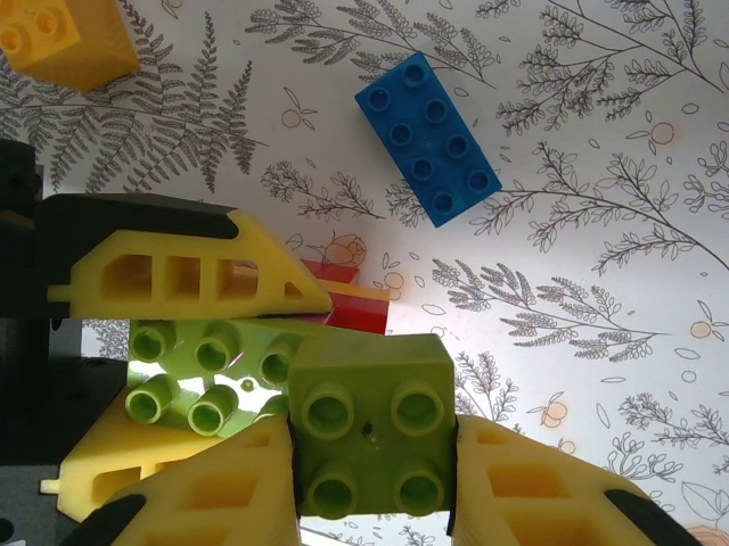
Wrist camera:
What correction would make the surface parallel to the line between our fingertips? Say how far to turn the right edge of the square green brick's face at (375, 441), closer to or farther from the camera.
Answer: turn it farther from the camera by 2 degrees
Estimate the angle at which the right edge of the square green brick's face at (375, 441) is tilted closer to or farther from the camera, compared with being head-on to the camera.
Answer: closer to the camera by 1 degree
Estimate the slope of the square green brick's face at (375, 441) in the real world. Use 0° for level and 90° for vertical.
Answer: 6 degrees
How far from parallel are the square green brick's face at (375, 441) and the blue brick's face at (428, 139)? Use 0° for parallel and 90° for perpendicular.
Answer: 5 degrees
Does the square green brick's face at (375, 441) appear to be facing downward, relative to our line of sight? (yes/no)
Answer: yes
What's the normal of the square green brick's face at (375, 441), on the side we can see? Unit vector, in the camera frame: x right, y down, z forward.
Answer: [-0.03, 0.10, -0.99]
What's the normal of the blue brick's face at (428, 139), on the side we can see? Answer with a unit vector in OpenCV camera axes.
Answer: [-0.09, 0.17, -0.98]
